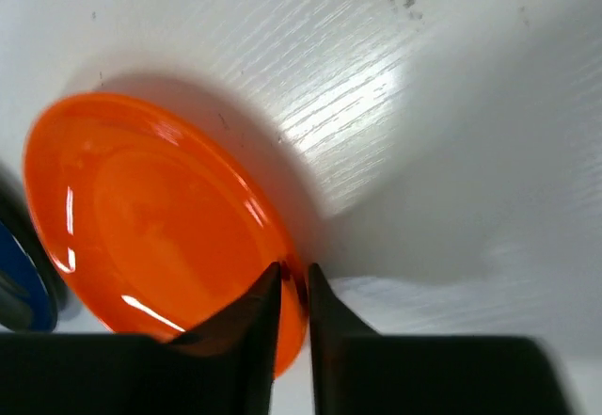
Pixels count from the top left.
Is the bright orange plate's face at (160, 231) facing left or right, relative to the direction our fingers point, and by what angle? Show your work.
Normal (right, down, forward): [-0.40, 0.45, -0.80]
Fingers: [0.02, -0.74, 0.68]
Result: 23° left
